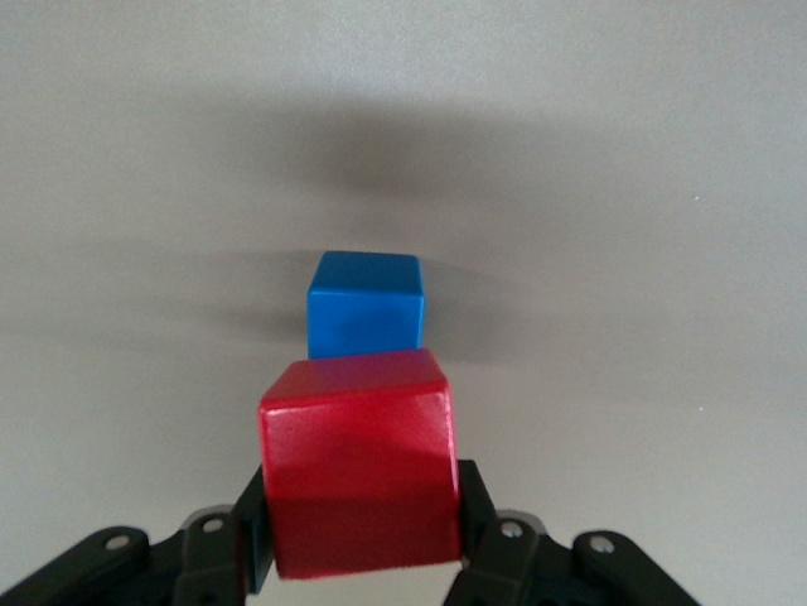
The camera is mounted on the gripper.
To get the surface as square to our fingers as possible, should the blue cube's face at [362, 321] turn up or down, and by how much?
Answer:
turn it 18° up
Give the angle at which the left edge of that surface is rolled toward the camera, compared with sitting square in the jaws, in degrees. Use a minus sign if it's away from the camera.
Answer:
0
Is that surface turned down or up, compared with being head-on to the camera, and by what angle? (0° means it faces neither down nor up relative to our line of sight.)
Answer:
26° down
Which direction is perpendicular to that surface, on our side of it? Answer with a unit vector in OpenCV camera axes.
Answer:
(0.01, 0.41, -0.91)
